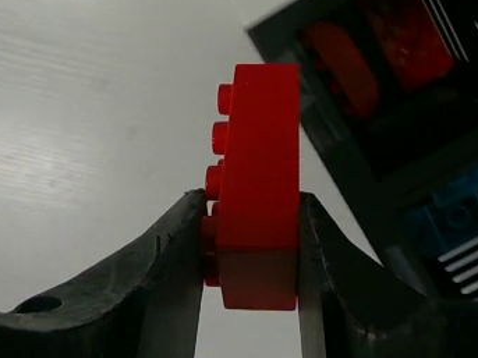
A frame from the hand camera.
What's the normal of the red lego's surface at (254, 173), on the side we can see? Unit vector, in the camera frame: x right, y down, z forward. x=-0.04, y=-0.54, z=-0.84
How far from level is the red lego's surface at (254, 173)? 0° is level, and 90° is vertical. 50 degrees
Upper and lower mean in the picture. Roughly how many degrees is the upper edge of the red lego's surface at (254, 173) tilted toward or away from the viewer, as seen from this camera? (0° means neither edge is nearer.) away by 33 degrees
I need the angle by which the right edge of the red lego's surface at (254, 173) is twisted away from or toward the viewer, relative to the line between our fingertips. away by 1 degree
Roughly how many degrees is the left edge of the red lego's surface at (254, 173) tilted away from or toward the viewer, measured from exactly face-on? away by 1 degree
